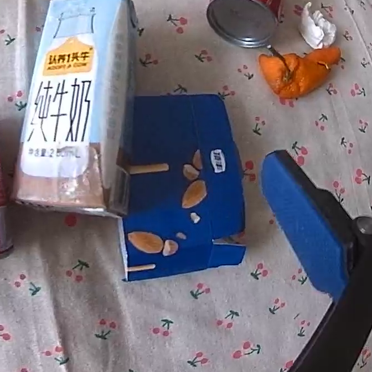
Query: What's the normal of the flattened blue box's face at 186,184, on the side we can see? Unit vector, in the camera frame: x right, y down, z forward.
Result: [0.31, -0.17, -0.94]
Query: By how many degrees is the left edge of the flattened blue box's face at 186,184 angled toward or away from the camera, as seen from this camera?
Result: toward the camera by 18 deg
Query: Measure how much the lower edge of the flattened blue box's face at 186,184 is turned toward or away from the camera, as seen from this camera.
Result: toward the camera by 11 deg
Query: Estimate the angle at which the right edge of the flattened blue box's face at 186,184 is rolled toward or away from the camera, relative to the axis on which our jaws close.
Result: away from the camera by 6 deg
